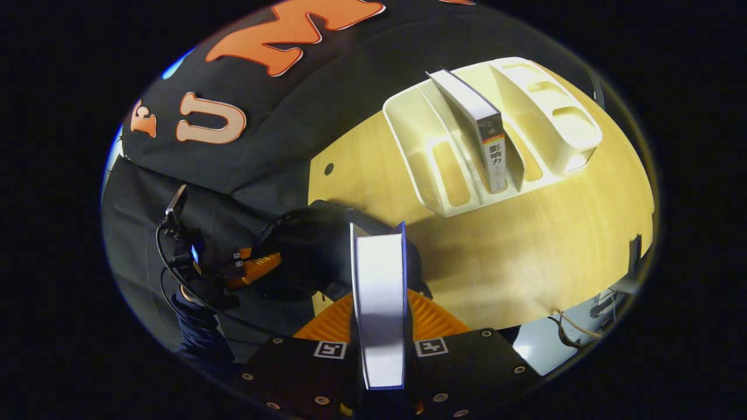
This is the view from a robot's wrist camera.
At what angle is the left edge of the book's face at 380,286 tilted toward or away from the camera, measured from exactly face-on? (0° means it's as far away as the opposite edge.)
away by 2°
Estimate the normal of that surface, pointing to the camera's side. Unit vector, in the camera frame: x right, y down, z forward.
x=-0.07, y=-0.24, z=-0.97
